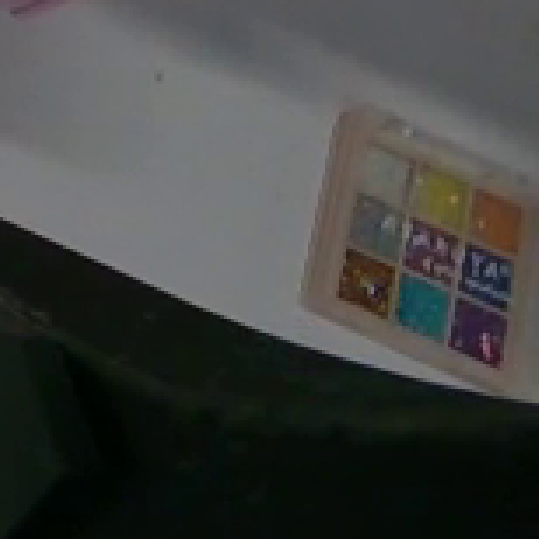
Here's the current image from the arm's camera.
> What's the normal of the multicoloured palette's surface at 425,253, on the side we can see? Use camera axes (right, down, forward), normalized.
(0.60, -0.13, -0.79)
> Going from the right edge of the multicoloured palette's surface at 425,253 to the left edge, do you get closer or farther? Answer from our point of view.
closer
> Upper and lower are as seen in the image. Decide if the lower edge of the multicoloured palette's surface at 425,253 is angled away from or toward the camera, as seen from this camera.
toward the camera
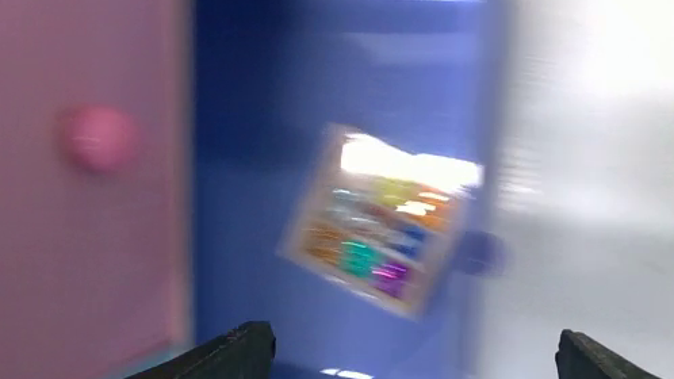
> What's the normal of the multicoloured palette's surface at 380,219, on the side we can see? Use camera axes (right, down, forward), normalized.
(-0.37, 0.03, -0.93)
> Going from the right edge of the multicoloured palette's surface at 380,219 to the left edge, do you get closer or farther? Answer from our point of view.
farther
